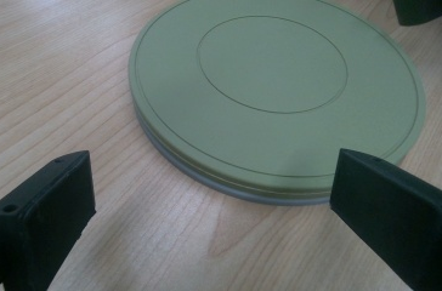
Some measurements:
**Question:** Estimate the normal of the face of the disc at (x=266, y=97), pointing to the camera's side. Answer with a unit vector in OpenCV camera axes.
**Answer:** x=0.12, y=-0.50, z=-0.86

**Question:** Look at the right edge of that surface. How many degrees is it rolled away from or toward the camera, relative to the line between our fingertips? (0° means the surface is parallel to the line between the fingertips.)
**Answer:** 0°.

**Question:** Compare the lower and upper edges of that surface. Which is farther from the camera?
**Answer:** The upper edge.

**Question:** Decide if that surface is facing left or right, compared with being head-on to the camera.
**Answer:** Right.

